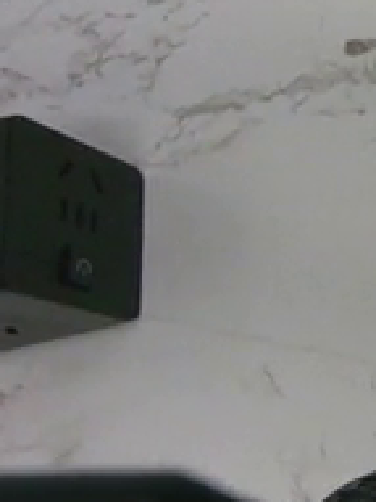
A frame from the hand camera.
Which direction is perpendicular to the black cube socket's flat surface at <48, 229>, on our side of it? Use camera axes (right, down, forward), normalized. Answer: (0.81, -0.18, -0.55)
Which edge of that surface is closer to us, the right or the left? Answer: Left.
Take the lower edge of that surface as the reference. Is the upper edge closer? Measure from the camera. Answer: No.
